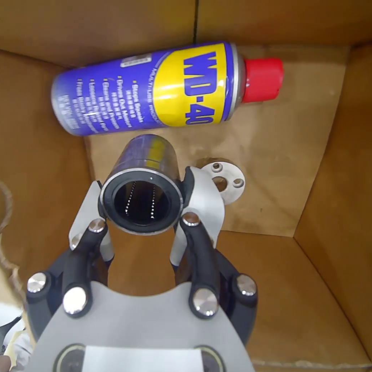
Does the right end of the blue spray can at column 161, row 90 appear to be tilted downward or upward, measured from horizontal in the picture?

Upward

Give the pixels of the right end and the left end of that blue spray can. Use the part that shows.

column 283, row 76 and column 53, row 108

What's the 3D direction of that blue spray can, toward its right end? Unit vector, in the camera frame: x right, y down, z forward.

(1.00, -0.03, -0.01)

